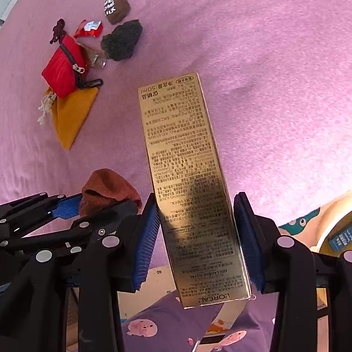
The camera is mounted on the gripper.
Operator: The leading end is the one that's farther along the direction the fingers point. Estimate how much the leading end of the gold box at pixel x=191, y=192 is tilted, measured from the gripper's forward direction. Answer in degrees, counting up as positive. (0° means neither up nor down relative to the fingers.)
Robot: 61
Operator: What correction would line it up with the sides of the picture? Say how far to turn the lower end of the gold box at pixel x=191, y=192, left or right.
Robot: Turn it 11 degrees left
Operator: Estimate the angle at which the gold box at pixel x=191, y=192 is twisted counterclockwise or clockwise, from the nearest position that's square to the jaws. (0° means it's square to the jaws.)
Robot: 13 degrees counterclockwise
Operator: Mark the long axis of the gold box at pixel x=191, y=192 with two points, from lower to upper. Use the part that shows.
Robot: x=215, y=306 and x=169, y=76
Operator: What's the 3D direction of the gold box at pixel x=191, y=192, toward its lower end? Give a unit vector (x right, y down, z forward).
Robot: [0.18, 0.98, -0.11]
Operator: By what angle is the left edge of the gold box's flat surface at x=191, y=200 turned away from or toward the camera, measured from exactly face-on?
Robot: 9 degrees away
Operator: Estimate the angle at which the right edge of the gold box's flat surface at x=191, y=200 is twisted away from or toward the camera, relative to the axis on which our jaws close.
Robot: 8 degrees toward
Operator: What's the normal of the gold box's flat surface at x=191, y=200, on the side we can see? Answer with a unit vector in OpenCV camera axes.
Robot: [-0.23, -0.07, -0.97]
